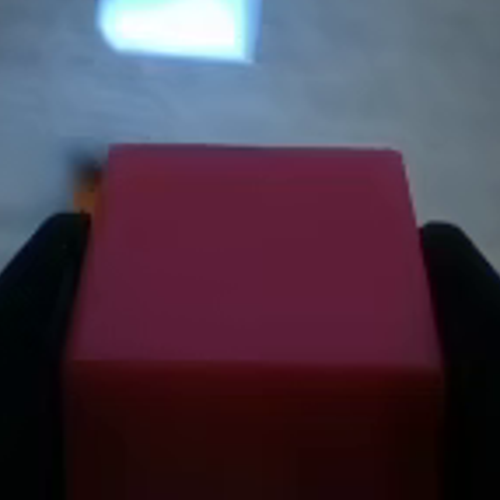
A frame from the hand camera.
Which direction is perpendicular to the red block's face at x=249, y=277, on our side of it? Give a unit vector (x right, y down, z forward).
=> x=0.05, y=-0.72, z=-0.69
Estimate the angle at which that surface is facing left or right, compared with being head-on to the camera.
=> 4 degrees right
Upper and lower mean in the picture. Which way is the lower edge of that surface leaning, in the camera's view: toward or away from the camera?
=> Toward
